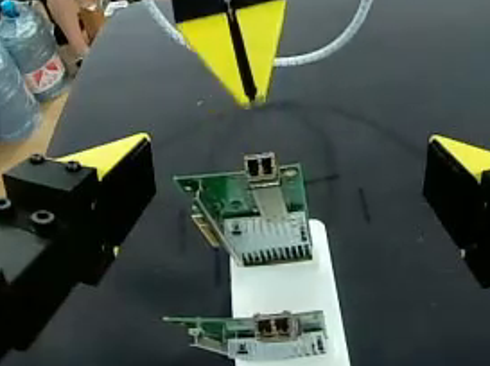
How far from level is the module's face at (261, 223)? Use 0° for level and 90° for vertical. 90°
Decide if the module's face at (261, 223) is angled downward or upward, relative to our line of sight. down
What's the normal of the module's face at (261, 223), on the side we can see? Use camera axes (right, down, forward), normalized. [0.00, 0.85, -0.52]
